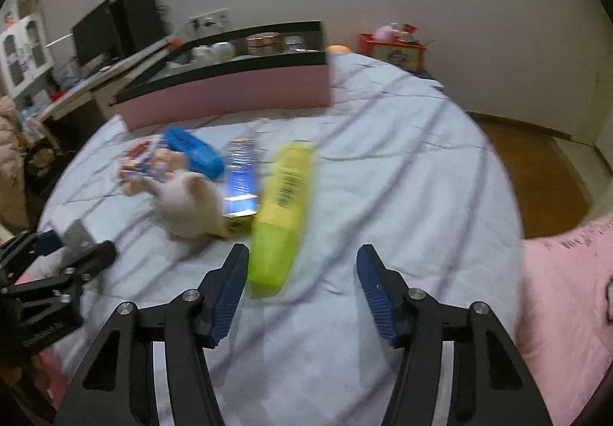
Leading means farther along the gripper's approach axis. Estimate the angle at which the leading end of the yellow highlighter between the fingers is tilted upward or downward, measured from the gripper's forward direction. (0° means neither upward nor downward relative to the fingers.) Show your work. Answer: Ends: upper x=301, y=141; lower x=261, y=298
Axis, lower to upper (right, down, forward): [0.17, -0.86, 0.47]
Fingers: [-0.02, -0.35, 0.94]
Result: 41° upward
